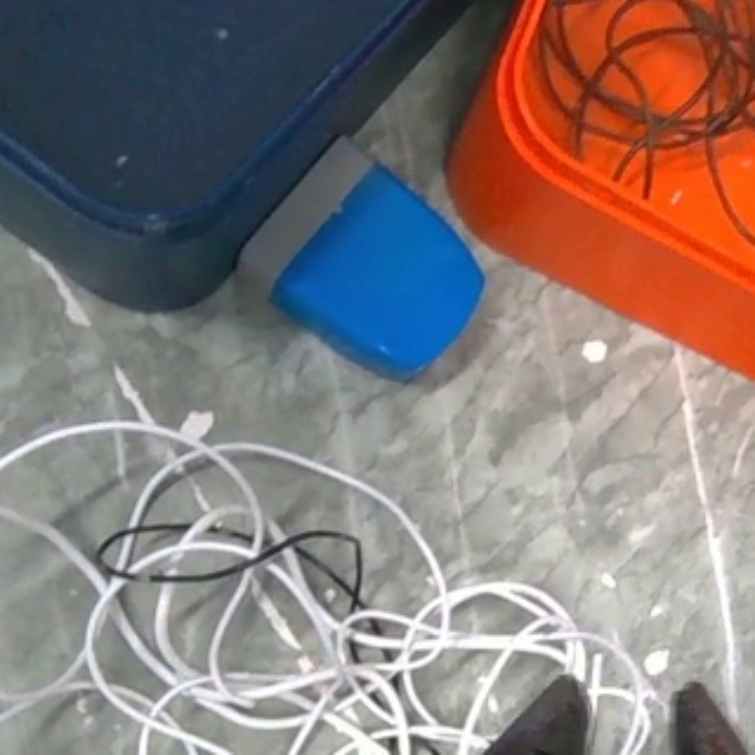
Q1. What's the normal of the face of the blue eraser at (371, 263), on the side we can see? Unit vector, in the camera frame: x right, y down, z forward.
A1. (0.19, -0.17, -0.97)

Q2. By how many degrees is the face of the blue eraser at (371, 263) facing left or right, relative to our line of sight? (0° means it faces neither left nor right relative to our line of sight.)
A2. right by 12 degrees

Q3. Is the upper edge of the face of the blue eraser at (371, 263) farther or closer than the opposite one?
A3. farther

